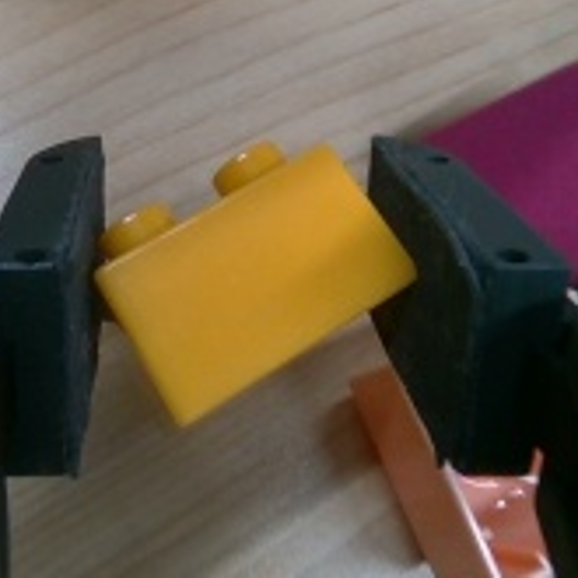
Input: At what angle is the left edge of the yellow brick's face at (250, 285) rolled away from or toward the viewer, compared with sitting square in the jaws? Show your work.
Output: Normal (right, down, forward): x=0.15, y=-0.20, z=-0.97
Line between the fingertips: x=0.99, y=-0.01, z=0.16
Result: 0 degrees.
